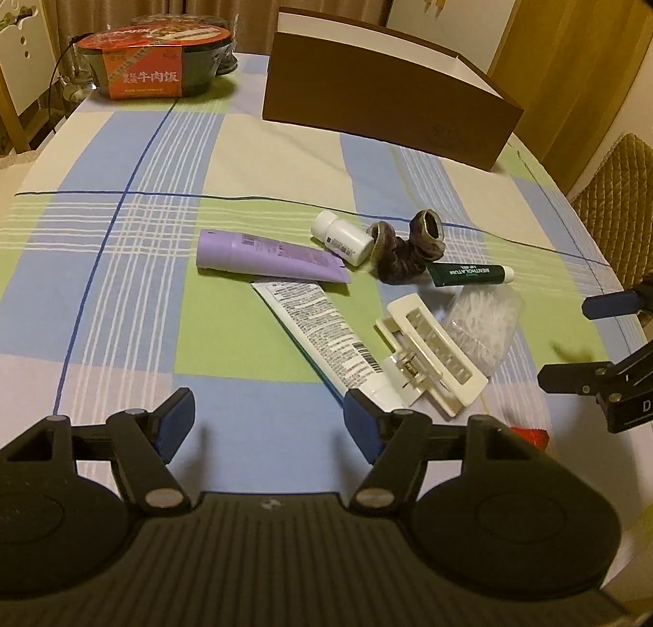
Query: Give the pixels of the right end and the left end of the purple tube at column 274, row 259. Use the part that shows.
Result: column 352, row 272 and column 197, row 247
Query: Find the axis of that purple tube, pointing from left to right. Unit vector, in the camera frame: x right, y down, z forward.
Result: x=0.93, y=0.12, z=0.36
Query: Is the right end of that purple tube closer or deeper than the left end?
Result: Deeper
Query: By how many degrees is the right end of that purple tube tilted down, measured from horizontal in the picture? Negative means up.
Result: 9
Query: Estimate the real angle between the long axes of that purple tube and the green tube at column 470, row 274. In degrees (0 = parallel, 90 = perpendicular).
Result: 15 degrees
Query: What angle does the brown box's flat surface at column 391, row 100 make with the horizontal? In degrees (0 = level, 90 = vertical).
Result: 89 degrees
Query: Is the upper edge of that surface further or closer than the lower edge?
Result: Closer
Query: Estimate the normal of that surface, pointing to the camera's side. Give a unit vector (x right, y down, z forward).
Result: x=0.05, y=0.85, z=-0.53
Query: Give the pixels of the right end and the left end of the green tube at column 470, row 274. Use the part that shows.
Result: column 513, row 275 and column 427, row 274
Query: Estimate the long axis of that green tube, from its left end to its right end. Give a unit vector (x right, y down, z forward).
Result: x=0.99, y=-0.02, z=0.14
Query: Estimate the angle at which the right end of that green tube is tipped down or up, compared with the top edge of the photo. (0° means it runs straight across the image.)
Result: 1 degree down
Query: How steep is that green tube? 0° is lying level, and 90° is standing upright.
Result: 9 degrees
